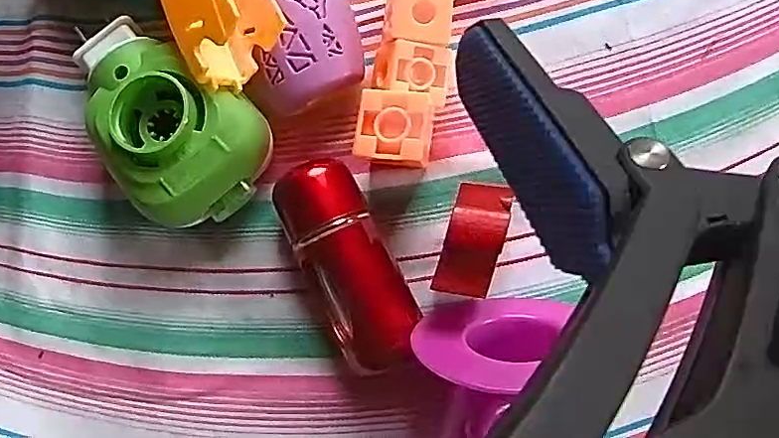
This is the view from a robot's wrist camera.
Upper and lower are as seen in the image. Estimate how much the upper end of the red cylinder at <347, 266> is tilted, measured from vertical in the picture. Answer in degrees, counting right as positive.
-23
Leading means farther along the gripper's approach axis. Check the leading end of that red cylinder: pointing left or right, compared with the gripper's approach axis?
left
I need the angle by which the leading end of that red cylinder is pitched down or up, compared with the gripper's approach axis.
up by 28°
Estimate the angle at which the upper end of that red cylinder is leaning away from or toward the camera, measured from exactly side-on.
away from the camera by 3°
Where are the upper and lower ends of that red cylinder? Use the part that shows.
<304, 162> and <391, 368>
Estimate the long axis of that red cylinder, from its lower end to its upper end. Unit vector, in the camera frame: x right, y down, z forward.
x=-0.41, y=-0.91, z=0.09
